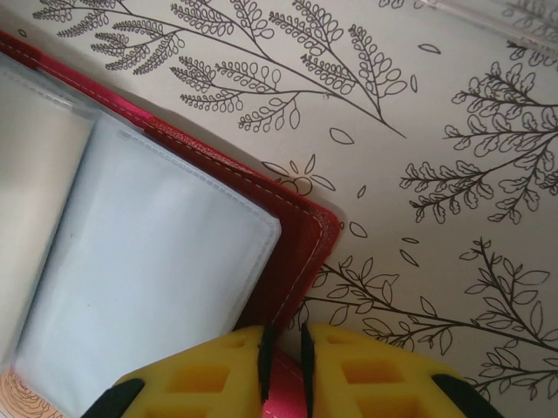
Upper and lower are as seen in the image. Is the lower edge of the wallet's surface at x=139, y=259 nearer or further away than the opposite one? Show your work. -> Normal (right, down, forward): x=-0.29, y=0.10, z=-0.95
Result: further away
